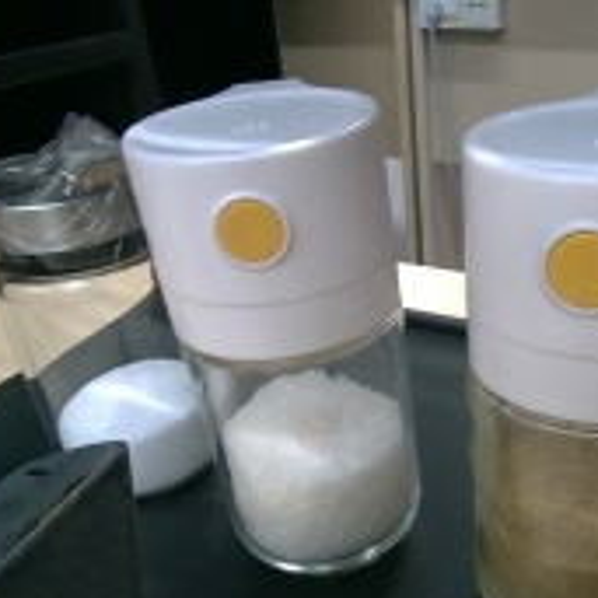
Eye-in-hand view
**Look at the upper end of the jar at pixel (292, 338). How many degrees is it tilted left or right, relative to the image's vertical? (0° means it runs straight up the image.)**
Left by 11°

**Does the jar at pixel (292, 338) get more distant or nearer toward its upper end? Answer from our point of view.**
Nearer

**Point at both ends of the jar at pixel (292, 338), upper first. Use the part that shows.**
(242, 86) and (339, 572)

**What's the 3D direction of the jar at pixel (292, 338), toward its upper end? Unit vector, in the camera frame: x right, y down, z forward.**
(-0.15, -0.88, -0.45)

